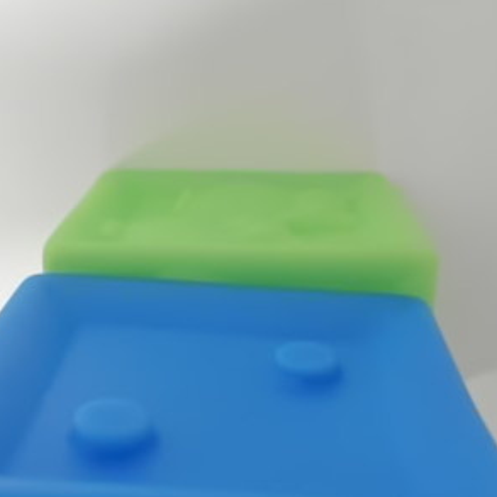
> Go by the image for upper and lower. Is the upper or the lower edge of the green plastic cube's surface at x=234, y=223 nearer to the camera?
the lower edge
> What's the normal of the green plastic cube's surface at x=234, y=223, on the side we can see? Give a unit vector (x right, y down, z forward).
[0.03, -0.96, -0.29]
